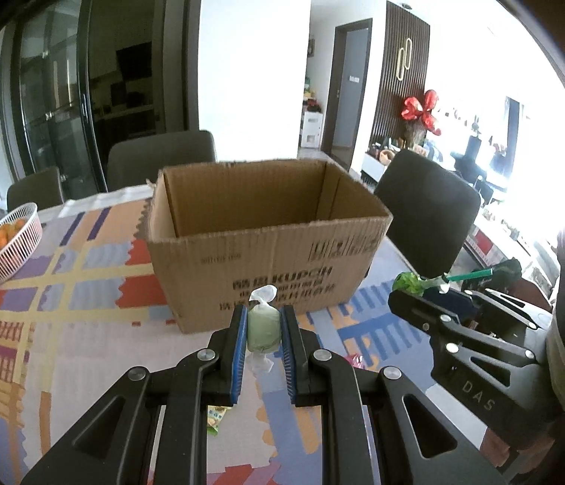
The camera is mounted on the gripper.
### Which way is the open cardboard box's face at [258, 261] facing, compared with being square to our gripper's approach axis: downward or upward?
down

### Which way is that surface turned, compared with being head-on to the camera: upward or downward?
down

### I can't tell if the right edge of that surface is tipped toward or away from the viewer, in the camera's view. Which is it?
away

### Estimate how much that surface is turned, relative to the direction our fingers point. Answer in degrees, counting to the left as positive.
-16

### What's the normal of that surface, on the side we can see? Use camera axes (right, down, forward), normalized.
[0.29, 0.66, -0.69]

